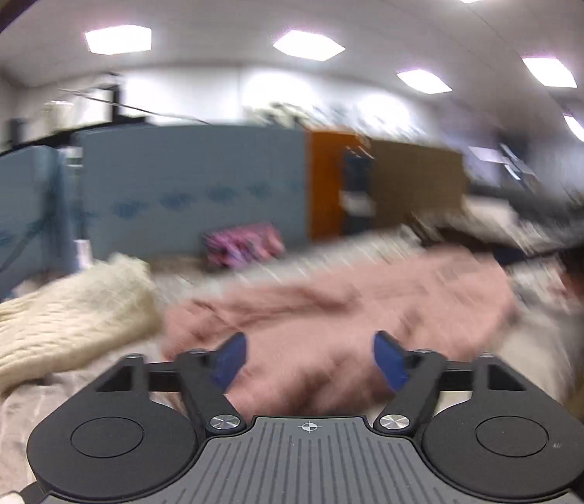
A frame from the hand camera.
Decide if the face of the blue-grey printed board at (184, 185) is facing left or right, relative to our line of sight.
right
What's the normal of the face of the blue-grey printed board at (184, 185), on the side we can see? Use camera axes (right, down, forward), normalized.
(0.60, 0.19, -0.78)
